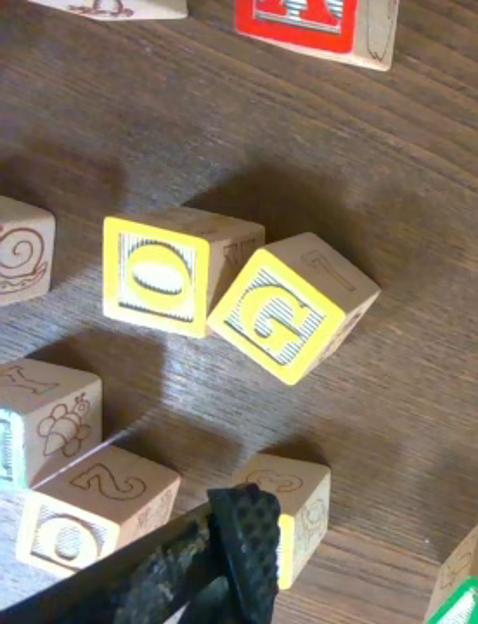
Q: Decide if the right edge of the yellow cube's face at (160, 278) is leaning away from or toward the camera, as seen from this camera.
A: toward the camera
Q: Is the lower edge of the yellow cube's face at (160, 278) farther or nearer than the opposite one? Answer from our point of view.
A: farther
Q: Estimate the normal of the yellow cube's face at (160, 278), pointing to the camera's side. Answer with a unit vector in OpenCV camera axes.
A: (-0.49, 0.29, -0.82)
